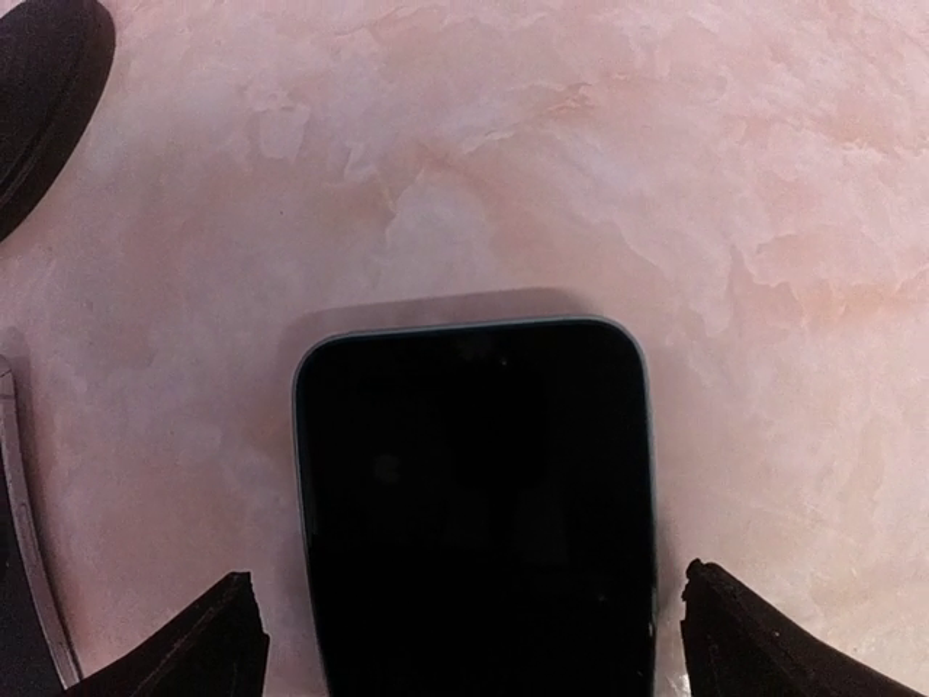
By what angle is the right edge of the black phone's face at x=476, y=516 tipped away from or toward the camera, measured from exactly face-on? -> toward by 1°
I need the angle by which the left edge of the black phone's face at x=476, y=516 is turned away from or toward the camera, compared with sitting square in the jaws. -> away by 2°
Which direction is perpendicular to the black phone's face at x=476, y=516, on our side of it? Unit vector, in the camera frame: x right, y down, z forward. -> [-0.05, -0.11, -0.99]
